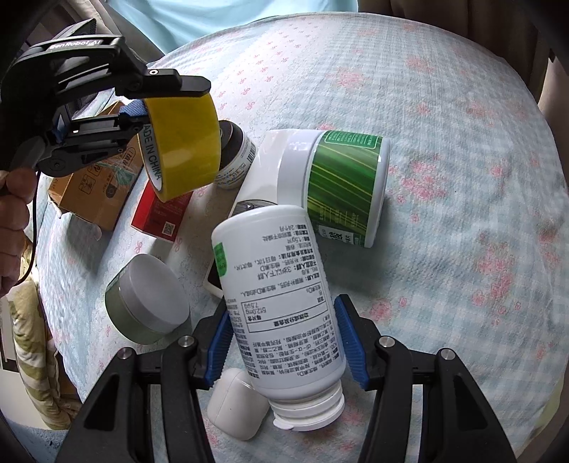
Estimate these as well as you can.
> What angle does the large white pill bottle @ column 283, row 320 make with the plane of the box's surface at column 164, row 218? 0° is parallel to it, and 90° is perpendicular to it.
27 degrees
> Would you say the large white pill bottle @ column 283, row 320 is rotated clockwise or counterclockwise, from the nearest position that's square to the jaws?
CCW
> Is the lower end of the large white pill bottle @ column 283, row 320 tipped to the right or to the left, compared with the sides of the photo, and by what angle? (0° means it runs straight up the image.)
right by 15 degrees
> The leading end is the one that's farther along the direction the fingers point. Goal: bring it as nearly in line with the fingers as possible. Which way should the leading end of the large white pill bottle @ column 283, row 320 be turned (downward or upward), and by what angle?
turn it down by 67 degrees
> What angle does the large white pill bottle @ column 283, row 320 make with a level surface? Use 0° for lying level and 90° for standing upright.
13 degrees
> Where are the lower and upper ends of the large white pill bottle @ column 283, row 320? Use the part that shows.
column 314, row 429 and column 255, row 209
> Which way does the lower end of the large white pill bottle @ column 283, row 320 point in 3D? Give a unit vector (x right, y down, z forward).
[0.25, 0.95, -0.19]
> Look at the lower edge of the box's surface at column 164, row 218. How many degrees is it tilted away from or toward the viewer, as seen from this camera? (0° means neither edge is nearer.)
away by 7 degrees
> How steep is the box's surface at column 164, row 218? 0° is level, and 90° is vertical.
77 degrees
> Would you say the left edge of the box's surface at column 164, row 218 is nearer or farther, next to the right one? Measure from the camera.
nearer
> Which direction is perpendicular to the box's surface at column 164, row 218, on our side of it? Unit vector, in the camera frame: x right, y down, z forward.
[0.81, 0.16, -0.57]
